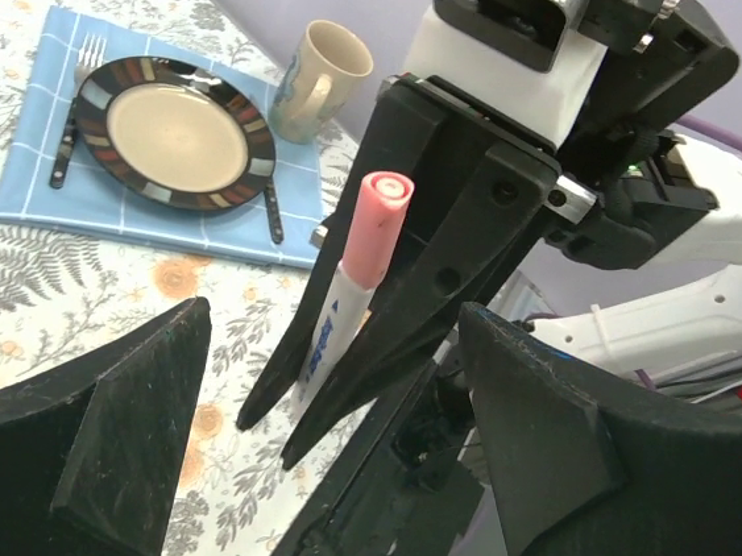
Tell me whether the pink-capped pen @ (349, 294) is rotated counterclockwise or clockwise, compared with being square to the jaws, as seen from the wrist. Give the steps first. Ends: upper (401, 174); lower (296, 418)
Axis, lower to upper (right, down, forward): (0.29, -0.63, -0.72)
Fingers: (-0.03, -0.80, 0.60)
Result: clockwise
